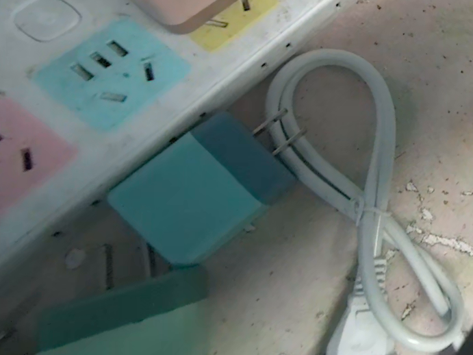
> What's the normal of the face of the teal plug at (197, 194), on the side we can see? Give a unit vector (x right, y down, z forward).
x=-0.23, y=-0.09, z=-0.97
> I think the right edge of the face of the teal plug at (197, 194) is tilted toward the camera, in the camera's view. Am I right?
Yes.
